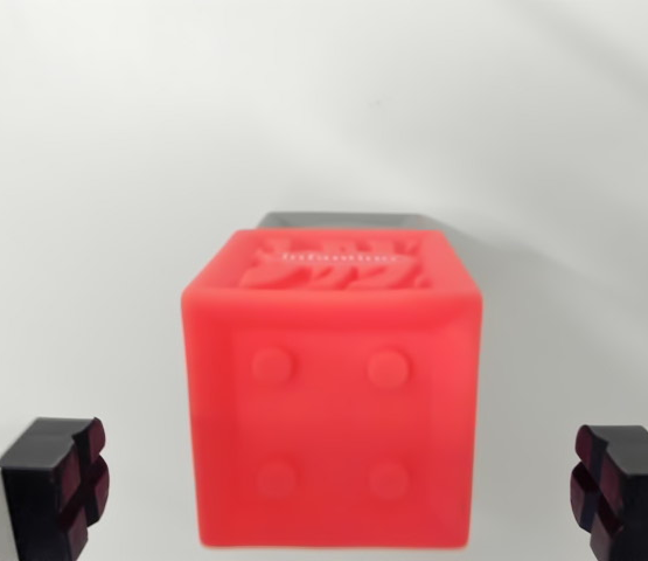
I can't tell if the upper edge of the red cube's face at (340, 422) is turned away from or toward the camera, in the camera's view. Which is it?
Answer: Toward.
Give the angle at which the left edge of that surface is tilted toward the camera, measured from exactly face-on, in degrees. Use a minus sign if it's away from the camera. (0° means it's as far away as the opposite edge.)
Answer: -3
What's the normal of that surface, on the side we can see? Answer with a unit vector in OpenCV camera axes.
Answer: (-0.07, 0.23, -0.97)
